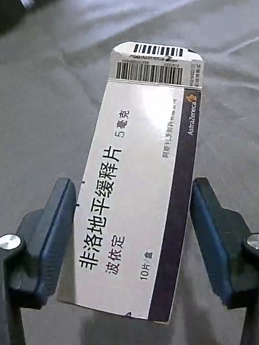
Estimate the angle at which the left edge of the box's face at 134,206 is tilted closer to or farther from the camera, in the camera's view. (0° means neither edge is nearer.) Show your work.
Normal (right, down, forward): [-0.14, -0.30, -0.94]
Result: Farther by 7 deg
